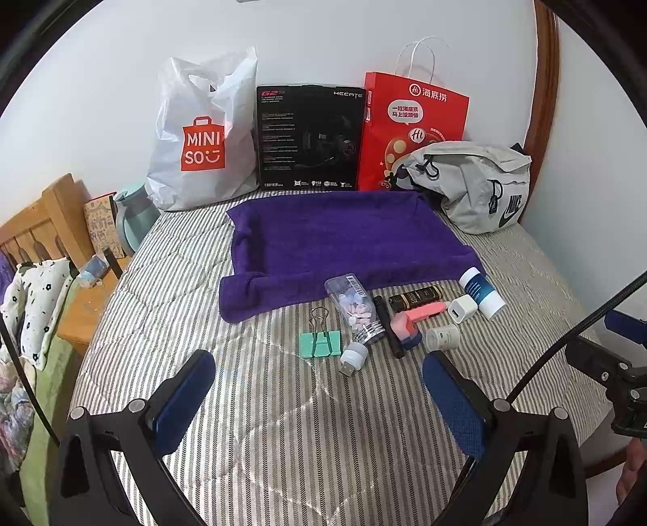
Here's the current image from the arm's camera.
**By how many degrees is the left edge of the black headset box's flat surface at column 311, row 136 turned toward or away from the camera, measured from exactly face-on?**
toward the camera by 2°

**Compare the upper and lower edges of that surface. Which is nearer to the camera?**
the upper edge

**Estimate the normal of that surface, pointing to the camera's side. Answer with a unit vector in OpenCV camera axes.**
x=0.07, y=0.66, z=-0.75

